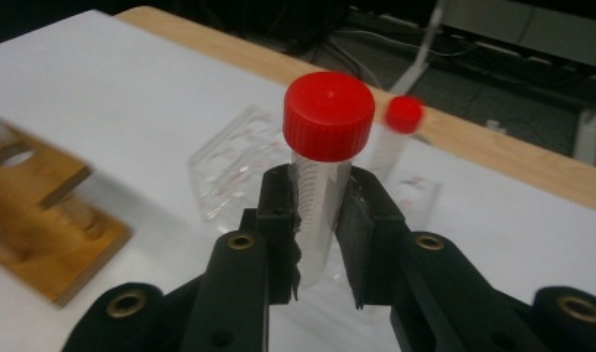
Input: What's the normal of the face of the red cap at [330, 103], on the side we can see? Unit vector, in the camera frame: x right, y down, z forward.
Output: (0.00, -0.60, -0.80)
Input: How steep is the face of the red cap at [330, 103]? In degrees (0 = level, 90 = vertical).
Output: 6°
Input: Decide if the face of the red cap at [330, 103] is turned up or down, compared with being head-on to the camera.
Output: up
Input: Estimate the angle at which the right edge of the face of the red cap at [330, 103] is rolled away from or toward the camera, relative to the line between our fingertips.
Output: 2° toward
